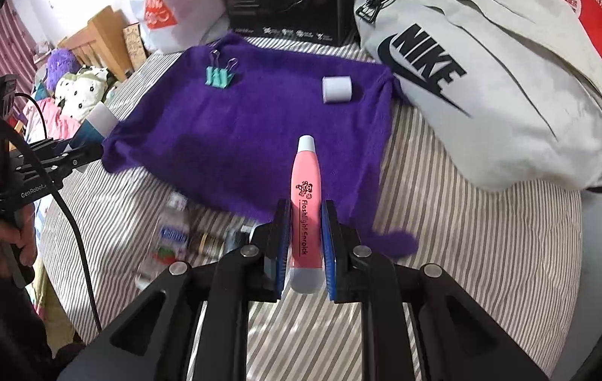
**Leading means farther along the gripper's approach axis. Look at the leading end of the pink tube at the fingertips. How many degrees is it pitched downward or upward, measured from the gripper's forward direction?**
44 deg up.

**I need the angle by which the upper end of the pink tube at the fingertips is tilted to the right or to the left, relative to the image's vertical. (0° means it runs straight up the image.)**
0 deg.

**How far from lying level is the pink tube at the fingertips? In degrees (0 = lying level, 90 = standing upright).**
1 deg.

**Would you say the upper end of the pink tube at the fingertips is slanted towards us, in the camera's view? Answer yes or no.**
No.

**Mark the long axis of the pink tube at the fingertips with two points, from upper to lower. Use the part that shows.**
(306, 135) and (306, 293)

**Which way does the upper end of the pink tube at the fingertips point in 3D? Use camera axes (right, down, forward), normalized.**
(0.01, -0.94, 0.35)

